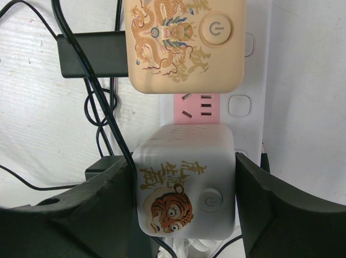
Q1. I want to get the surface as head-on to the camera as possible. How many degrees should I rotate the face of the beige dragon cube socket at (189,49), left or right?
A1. Turn it 3° right.

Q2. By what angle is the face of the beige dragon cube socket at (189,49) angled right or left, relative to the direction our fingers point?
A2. 5° left.

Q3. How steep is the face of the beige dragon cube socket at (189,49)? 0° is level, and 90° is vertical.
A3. 4°.

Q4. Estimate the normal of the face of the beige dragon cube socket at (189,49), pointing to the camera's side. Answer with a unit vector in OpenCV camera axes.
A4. [-0.13, 0.31, -0.94]

